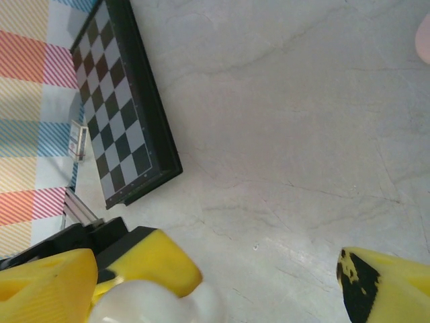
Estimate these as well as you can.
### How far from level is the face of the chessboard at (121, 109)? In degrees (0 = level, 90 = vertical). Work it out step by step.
Normal (right, down, forward): (-0.64, 0.03, -0.76)
Up: (-0.65, 0.03, -0.76)
Result: 0 degrees

